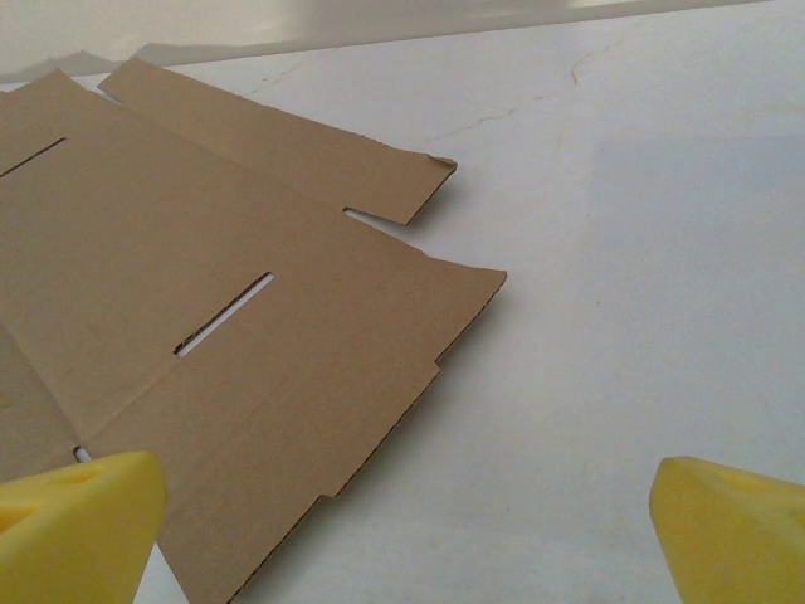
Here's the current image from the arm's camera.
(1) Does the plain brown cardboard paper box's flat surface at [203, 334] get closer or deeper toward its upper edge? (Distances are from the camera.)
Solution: Deeper
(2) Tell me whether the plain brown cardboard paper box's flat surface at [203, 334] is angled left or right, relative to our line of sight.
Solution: Left
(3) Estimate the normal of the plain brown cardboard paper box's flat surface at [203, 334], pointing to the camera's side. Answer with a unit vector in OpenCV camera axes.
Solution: x=-0.19, y=-0.62, z=-0.76
